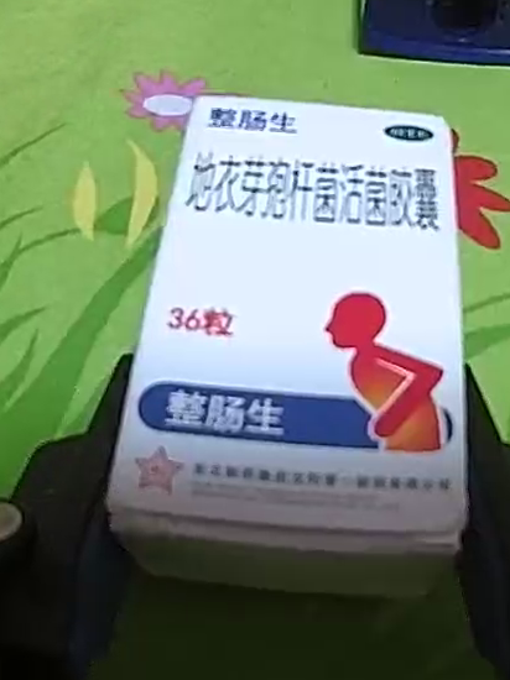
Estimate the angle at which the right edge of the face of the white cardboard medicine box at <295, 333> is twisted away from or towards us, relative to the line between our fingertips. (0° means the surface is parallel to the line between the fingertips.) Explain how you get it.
Normal (right, down, forward): (-0.02, -0.45, -0.89)
Line between the fingertips: (1.00, 0.01, -0.05)
Result: Away by 1 deg
